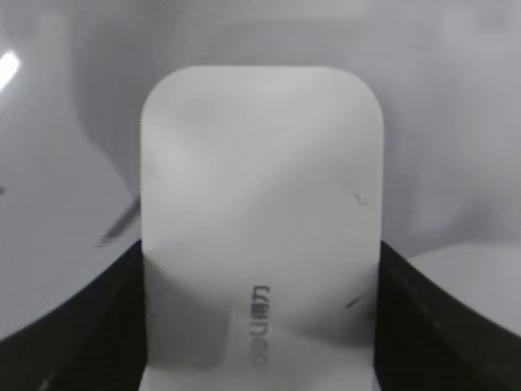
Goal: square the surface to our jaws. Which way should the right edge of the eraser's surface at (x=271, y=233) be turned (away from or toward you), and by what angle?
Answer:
turn it 3 degrees away from me
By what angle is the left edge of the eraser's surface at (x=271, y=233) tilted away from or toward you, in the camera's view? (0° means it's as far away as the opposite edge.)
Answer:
0 degrees
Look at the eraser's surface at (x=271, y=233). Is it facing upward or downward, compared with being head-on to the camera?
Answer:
down
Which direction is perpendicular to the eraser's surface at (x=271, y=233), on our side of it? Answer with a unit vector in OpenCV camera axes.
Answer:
(-0.02, 0.12, -0.99)
